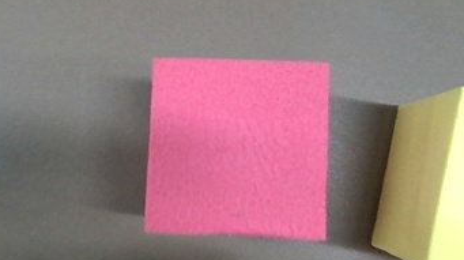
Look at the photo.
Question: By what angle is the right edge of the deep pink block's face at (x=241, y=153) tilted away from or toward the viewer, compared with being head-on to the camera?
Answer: 3 degrees away from the viewer.

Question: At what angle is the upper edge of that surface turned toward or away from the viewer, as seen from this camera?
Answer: 3 degrees away from the viewer.

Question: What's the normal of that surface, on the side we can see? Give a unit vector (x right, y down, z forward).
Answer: [0.03, -0.09, -1.00]

